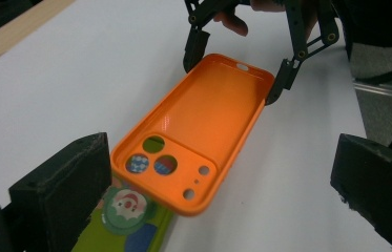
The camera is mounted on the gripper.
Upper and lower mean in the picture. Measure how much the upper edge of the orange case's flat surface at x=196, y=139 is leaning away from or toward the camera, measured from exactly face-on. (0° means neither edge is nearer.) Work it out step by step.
Normal (right, down, forward): x=0.07, y=-0.62, z=-0.78
Result: away from the camera by 35°
